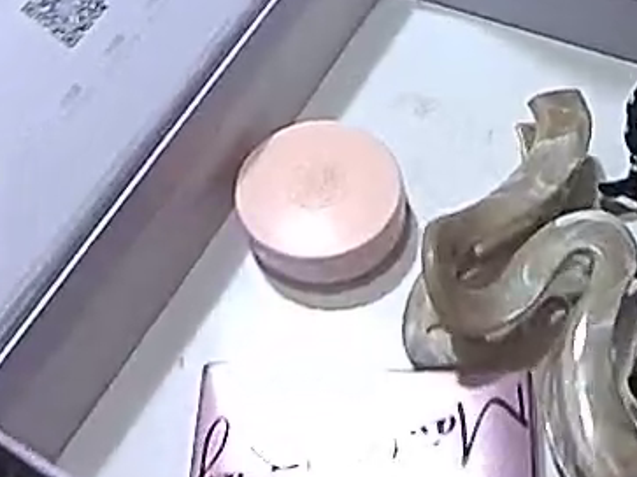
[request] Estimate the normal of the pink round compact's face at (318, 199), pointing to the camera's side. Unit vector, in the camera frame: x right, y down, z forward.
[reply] (-0.11, -0.48, -0.87)
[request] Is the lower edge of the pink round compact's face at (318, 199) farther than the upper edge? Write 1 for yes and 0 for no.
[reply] 0
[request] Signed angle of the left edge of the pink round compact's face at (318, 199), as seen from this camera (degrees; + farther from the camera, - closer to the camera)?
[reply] 7
